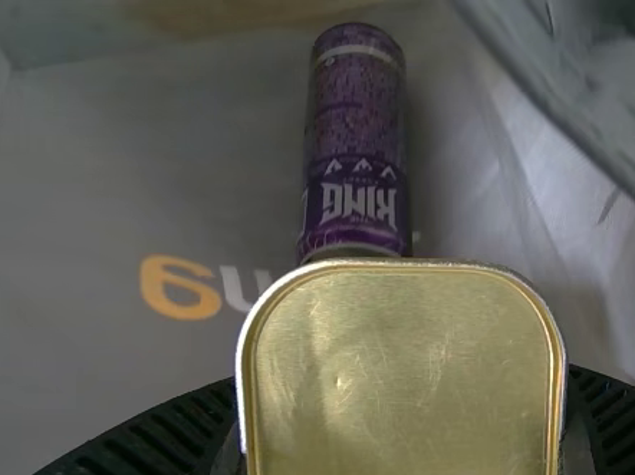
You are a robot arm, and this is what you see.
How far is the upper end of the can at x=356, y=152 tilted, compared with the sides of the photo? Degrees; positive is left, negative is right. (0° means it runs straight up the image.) -1
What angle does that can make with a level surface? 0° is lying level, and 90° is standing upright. 1 degree
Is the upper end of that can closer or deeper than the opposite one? deeper
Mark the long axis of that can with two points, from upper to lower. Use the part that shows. x=358, y=23 and x=355, y=267
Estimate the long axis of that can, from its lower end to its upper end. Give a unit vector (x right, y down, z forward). [0.05, -0.81, 0.58]
